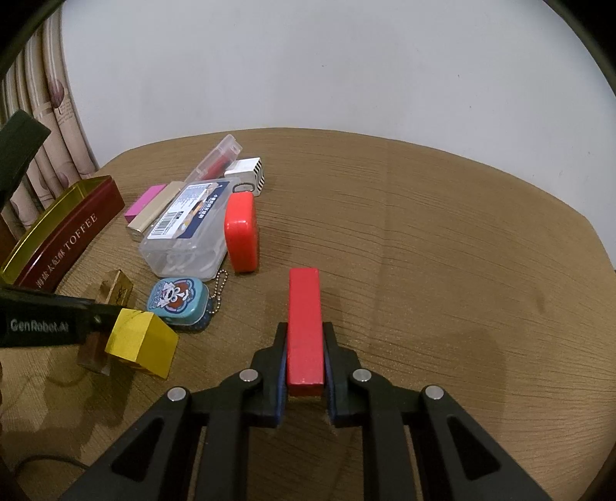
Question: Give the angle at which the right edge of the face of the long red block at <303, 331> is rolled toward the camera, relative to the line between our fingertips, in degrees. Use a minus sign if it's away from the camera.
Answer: 1

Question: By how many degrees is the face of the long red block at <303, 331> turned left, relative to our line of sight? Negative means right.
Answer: 2

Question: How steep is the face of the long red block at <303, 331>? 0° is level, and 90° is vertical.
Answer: 5 deg

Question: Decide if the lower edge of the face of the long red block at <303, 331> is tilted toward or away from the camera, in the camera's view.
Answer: Toward the camera

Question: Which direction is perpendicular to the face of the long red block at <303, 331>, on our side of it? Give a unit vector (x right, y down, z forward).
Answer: x=-0.01, y=-0.73, z=-0.68

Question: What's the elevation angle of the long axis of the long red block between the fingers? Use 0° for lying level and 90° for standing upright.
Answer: 4 deg

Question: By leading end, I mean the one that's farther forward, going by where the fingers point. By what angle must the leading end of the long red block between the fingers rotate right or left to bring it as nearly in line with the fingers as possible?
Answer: Turn it 1 deg left

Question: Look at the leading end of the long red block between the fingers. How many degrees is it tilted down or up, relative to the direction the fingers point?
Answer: 30 deg up

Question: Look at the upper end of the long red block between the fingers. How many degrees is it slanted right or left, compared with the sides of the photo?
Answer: 1 deg right

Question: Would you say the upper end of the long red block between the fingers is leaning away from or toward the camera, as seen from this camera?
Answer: Away from the camera

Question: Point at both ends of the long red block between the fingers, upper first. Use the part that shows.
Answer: <305, 267> and <303, 398>

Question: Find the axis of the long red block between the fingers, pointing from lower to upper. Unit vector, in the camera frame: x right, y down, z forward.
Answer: x=0.00, y=-0.68, z=0.73

